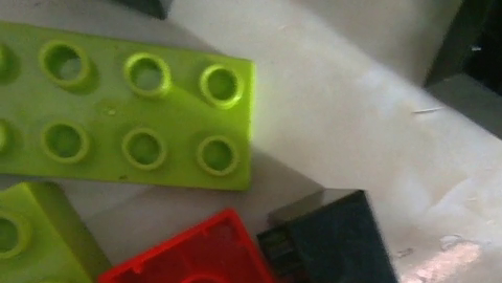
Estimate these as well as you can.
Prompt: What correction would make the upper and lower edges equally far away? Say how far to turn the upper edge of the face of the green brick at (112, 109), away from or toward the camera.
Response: turn it toward the camera by 5 degrees

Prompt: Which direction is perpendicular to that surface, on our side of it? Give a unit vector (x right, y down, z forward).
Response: x=0.07, y=-0.04, z=-1.00

